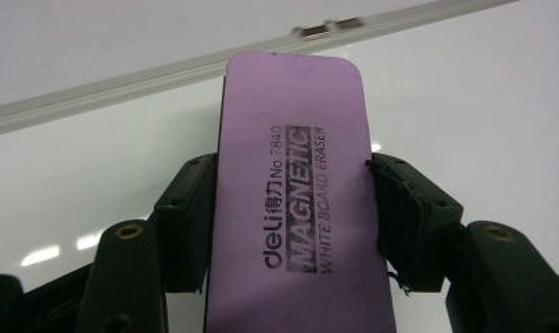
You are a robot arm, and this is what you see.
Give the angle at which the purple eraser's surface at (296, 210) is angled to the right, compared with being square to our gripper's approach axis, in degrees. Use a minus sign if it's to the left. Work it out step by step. Normal (right, down, forward): [0.14, -0.41, -0.90]
Fingers: [-0.05, -0.30, 0.95]
Result: 7
